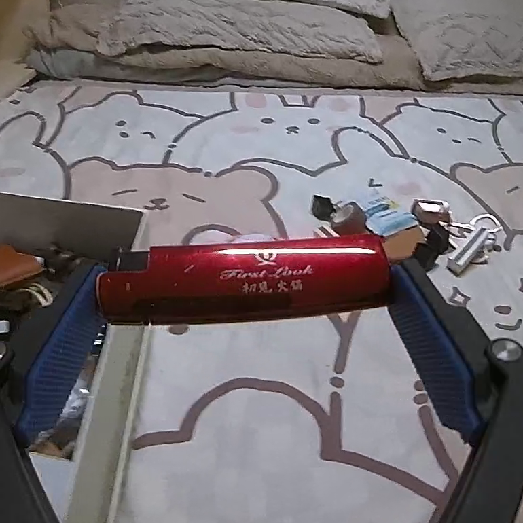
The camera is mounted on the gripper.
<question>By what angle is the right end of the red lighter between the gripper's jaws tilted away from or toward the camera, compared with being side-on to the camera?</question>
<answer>Away from the camera by 4 degrees.</answer>
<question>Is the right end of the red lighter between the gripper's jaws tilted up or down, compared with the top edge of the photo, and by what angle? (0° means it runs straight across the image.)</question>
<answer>Up by 5 degrees.</answer>
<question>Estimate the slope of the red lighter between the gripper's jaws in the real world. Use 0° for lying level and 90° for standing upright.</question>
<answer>0 degrees.</answer>
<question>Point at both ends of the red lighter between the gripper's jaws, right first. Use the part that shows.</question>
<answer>(391, 268) and (96, 291)</answer>
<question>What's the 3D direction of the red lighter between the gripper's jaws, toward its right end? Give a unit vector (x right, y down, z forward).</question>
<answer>[0.99, -0.08, 0.11]</answer>
